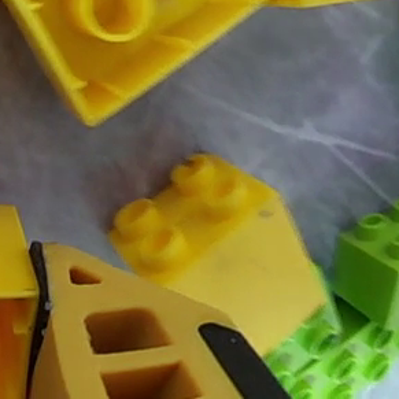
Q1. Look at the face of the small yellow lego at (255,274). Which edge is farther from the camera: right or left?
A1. the right edge

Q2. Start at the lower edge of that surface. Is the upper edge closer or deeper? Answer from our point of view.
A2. closer

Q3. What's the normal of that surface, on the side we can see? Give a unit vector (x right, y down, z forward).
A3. [0.43, 0.29, -0.85]

